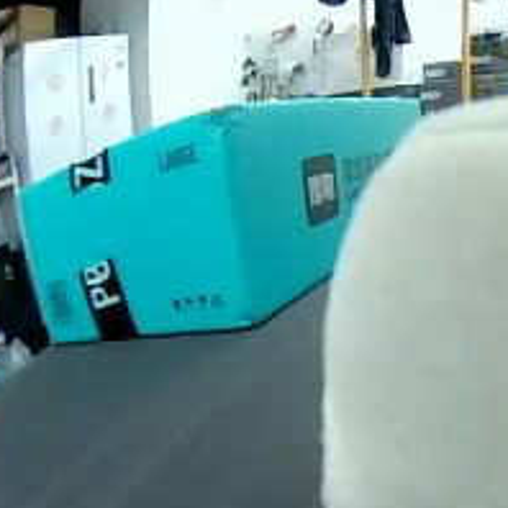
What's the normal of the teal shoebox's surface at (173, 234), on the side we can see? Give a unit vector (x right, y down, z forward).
[-0.53, 0.29, -0.80]

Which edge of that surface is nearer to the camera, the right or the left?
the right edge

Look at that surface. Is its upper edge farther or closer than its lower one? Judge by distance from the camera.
closer

